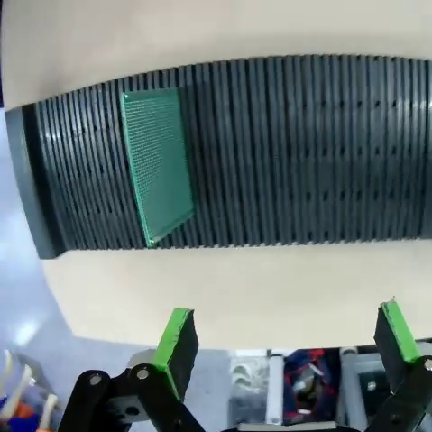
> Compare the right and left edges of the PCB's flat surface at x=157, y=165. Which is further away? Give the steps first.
Normal (right, down, forward): [0.90, 0.03, -0.44]
Result: the right edge
